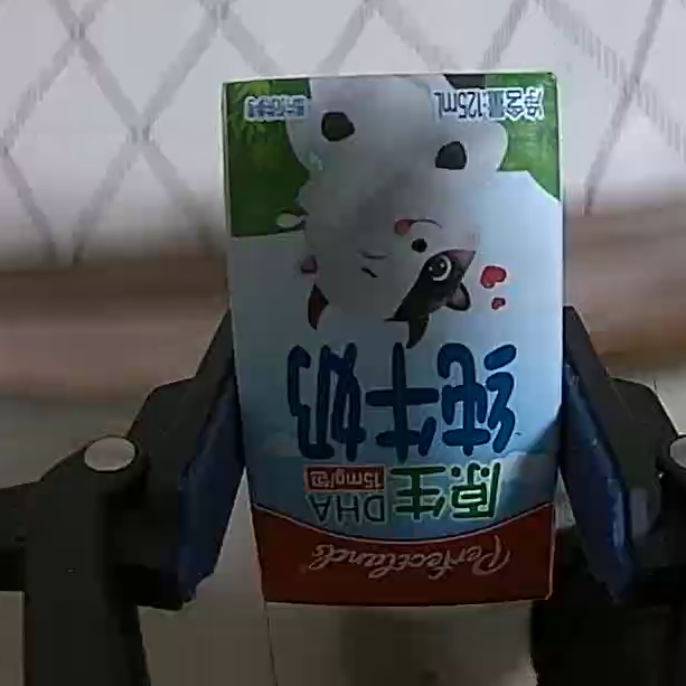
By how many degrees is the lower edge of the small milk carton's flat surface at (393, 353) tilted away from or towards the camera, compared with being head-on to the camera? away by 14°
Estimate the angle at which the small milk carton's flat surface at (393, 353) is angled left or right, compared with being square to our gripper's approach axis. left by 2°
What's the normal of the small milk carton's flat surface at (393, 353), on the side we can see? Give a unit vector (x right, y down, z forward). x=-0.10, y=0.23, z=-0.97
